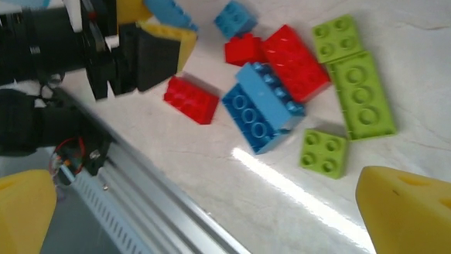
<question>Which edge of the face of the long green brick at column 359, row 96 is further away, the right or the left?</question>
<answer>the left edge</answer>
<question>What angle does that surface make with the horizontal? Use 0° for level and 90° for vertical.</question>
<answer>1°</answer>
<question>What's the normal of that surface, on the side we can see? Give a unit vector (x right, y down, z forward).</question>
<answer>[-0.57, 0.04, -0.82]</answer>
